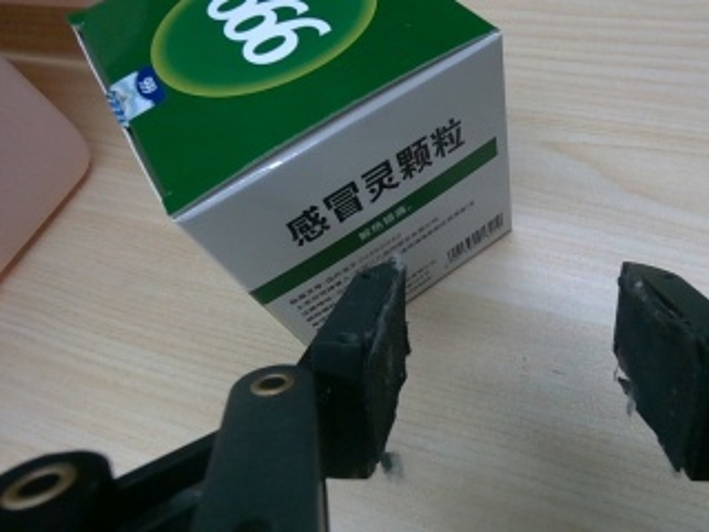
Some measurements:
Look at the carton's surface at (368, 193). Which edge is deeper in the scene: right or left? the right edge
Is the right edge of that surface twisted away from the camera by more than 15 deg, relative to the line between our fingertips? yes
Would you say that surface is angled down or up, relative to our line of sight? down
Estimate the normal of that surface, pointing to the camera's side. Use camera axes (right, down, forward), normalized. [0.48, 0.65, -0.59]
